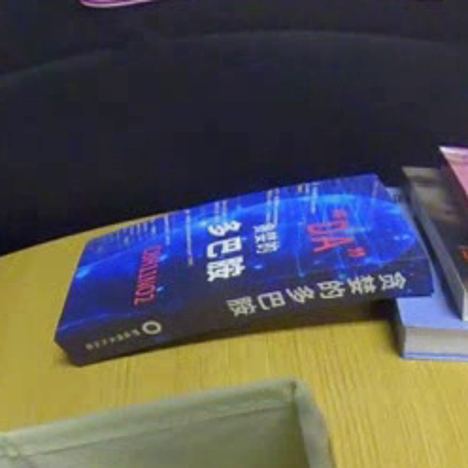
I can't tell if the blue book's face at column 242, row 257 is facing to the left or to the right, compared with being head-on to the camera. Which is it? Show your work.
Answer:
Normal (right, down, forward): x=-0.34, y=-0.80, z=-0.49
Result: To the left
